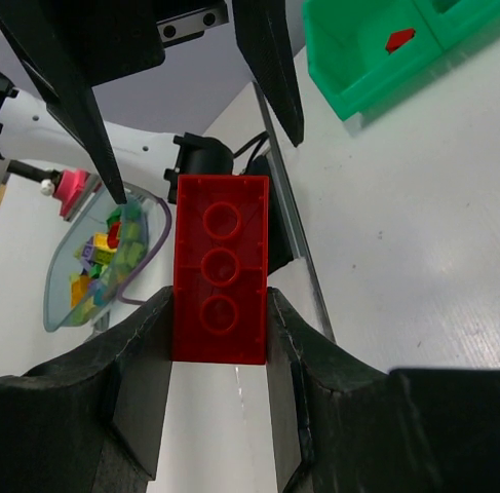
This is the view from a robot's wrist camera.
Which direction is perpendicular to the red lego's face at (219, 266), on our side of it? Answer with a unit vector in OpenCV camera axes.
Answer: x=0.02, y=-0.14, z=-0.99
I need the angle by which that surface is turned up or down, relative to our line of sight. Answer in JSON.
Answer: {"direction": "up", "degrees": 5}
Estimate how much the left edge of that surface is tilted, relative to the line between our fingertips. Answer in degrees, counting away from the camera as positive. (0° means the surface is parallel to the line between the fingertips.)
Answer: 0
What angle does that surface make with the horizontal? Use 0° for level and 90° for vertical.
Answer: 50°
